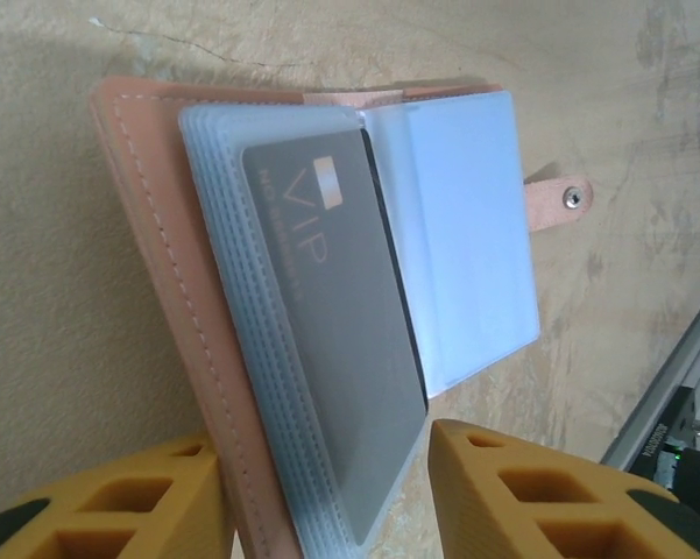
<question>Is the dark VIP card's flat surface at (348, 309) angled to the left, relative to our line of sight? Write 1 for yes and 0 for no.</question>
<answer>0</answer>
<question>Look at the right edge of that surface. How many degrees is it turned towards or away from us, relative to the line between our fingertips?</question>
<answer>58 degrees away</answer>
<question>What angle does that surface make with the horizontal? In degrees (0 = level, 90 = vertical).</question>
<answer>21 degrees</answer>
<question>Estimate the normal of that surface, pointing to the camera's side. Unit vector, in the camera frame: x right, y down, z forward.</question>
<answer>(0.87, -0.12, -0.47)</answer>
